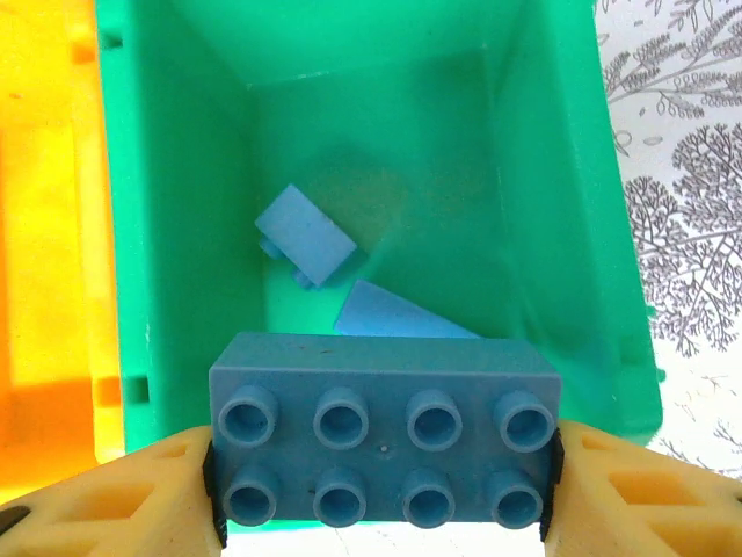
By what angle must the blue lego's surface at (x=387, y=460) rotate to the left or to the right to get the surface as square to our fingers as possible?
0 deg.
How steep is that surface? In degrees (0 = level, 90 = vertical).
15 deg.
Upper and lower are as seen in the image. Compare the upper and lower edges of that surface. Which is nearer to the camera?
Upper.
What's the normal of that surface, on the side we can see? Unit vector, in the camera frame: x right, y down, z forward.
x=-0.01, y=0.20, z=-0.98
